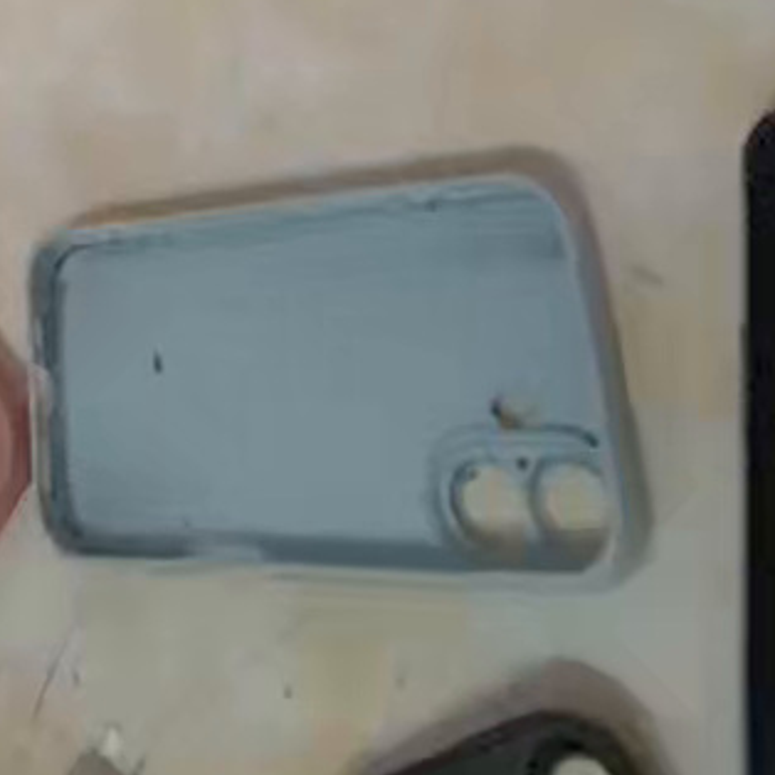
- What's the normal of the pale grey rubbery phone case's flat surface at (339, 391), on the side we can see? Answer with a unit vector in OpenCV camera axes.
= [-0.52, -0.09, -0.85]
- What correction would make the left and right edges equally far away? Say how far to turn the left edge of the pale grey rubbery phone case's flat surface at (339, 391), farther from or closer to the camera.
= Turn it 33 deg closer to the camera
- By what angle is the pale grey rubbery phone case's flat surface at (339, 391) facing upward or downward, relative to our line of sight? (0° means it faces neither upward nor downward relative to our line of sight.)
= 6 deg up
